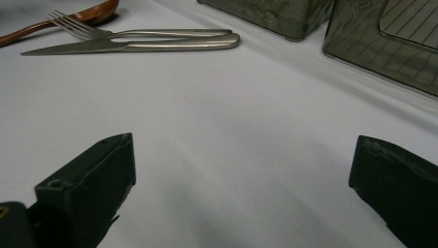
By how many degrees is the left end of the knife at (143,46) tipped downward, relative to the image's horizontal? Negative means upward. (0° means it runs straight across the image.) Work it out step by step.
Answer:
Ends: left (21,50); right (239,42)
Result: 2
